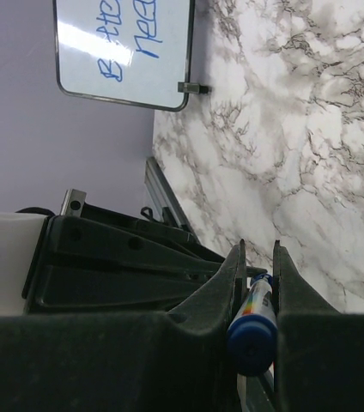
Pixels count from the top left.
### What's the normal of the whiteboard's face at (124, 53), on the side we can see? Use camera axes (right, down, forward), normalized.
(-0.49, 0.25, -0.84)

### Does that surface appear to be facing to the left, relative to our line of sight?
yes

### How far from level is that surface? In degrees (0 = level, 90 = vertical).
44 degrees

